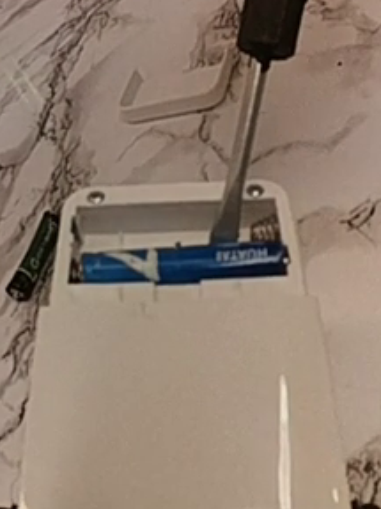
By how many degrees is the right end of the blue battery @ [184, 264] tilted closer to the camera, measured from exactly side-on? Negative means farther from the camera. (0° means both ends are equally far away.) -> 2
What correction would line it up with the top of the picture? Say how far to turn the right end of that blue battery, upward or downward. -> Turn it 4° down.
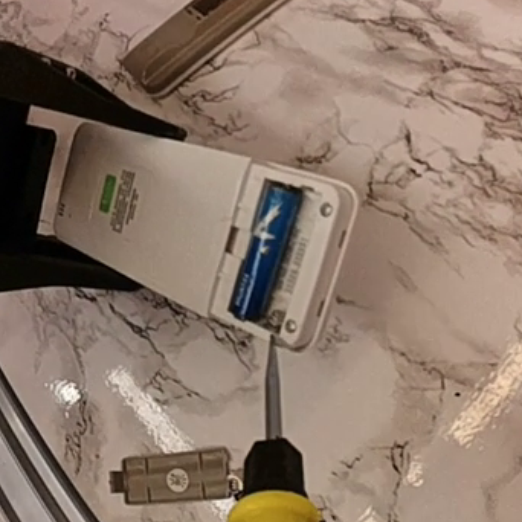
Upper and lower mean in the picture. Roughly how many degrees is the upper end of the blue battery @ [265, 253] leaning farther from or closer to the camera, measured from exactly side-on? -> 5° closer.
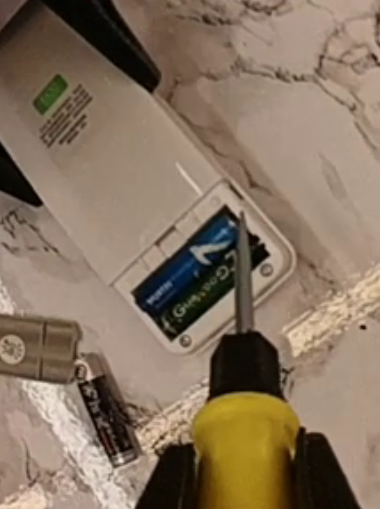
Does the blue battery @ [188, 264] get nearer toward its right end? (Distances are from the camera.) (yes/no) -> Yes.
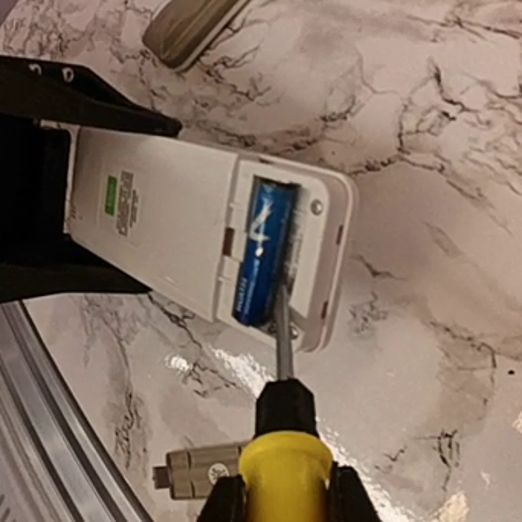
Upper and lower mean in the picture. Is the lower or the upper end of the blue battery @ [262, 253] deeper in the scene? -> Lower.
